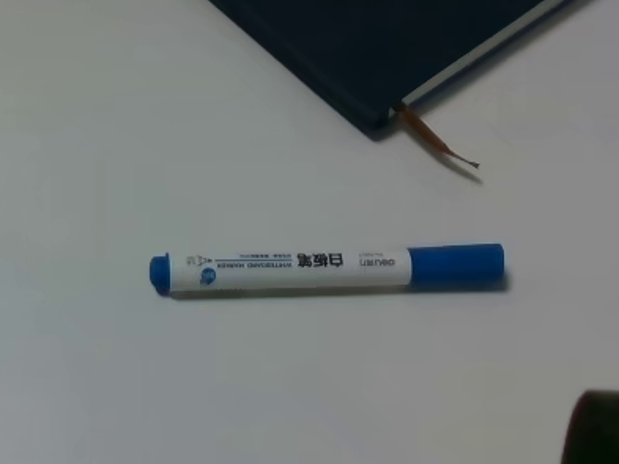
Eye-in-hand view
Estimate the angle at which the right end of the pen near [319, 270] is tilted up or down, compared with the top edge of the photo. 2° up
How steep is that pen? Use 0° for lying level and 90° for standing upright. 1°
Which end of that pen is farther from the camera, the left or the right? Right
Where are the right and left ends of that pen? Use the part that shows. [503, 263] and [150, 277]
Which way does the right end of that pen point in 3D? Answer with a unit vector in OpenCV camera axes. (0.97, -0.04, 0.25)
